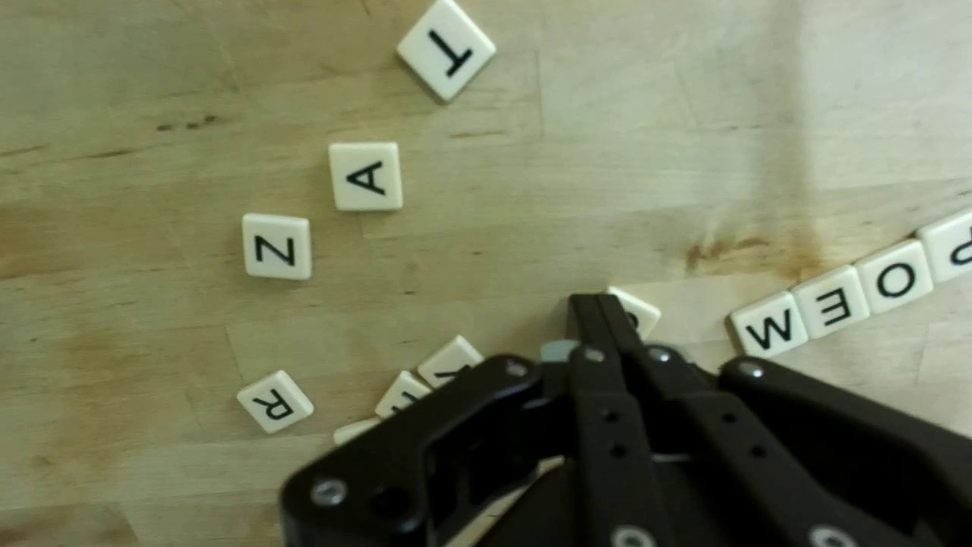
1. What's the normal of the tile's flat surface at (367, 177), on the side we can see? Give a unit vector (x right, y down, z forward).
x=-0.04, y=0.38, z=-0.93
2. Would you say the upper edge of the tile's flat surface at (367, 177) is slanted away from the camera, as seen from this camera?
no
